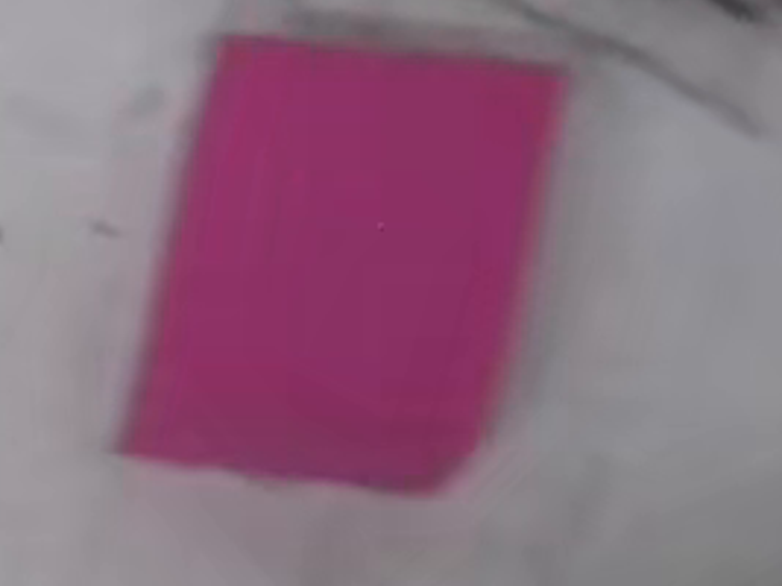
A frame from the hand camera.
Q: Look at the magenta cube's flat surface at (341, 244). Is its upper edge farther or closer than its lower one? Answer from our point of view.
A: Farther
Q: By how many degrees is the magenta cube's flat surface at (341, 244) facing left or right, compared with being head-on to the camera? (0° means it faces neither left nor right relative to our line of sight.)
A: Right by 13 degrees
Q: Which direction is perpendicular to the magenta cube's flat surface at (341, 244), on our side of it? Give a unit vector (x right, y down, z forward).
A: x=0.22, y=-0.40, z=-0.89
